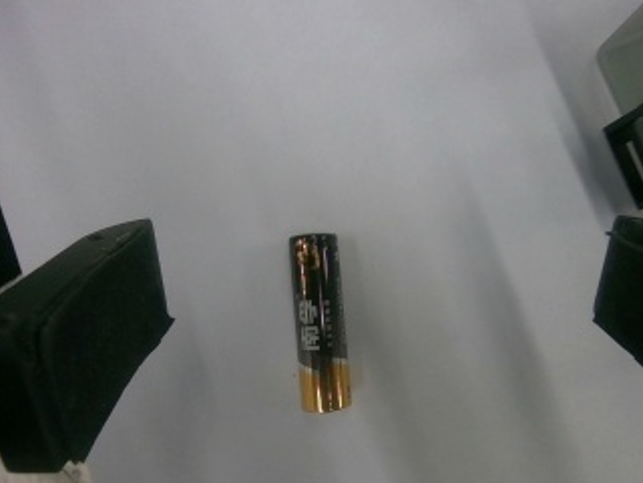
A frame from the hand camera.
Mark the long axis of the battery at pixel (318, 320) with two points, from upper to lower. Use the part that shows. (310, 234) and (326, 411)
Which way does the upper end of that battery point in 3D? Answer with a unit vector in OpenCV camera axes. (-0.09, -0.99, 0.05)
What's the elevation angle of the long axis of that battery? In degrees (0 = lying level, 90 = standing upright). 2 degrees
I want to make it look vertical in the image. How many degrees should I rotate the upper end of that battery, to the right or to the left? turn it right by 5 degrees
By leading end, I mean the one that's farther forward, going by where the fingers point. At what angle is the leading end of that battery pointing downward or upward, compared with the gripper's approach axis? up by 69 degrees
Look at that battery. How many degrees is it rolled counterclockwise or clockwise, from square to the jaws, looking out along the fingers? CCW by 6 degrees
